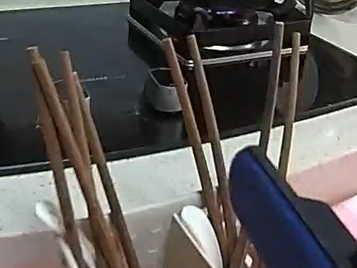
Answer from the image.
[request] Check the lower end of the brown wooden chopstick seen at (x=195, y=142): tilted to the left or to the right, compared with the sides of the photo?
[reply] to the right
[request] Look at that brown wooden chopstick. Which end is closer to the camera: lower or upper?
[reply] the upper end
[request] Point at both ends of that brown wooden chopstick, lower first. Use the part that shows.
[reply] (x=221, y=248) and (x=165, y=38)
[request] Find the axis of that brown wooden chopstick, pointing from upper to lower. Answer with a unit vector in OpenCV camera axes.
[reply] x=0.26, y=0.87, z=0.42
